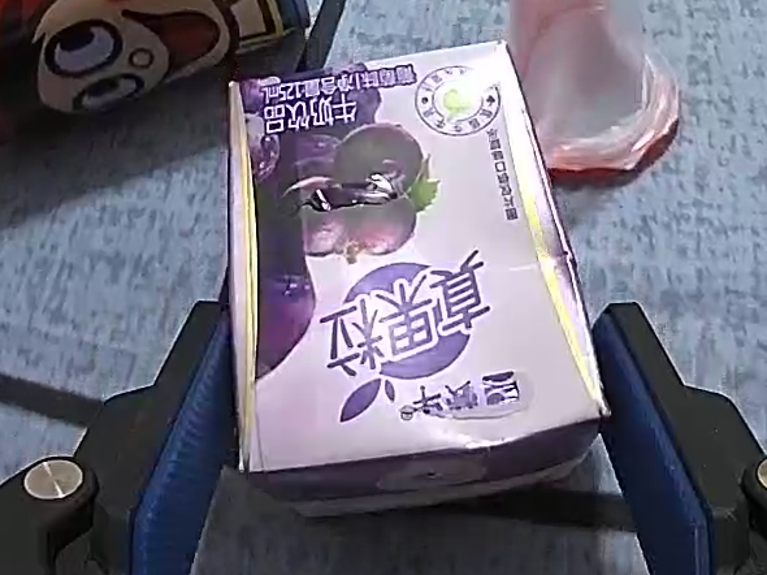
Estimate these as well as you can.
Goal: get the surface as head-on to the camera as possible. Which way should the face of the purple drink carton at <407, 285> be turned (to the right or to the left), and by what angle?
turn it to the right by 4°
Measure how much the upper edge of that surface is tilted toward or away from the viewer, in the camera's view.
away from the viewer by 26°
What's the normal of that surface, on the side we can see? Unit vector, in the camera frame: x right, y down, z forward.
(-0.08, -0.44, -0.90)
